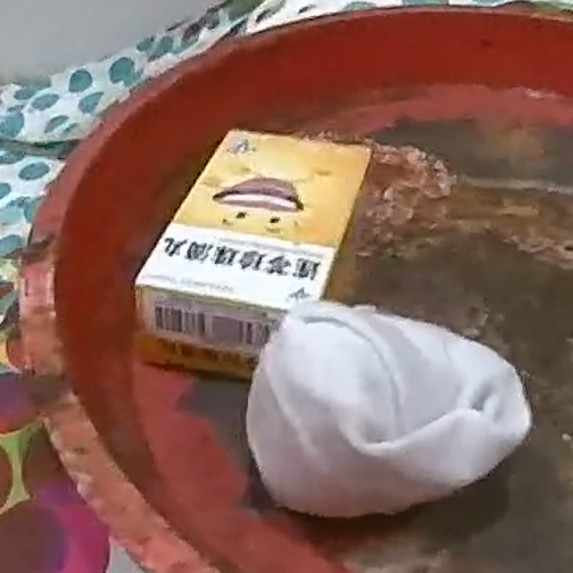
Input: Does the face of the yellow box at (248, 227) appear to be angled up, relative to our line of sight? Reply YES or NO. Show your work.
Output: Normal (right, down, forward): [0.01, -0.76, -0.65]
Result: YES
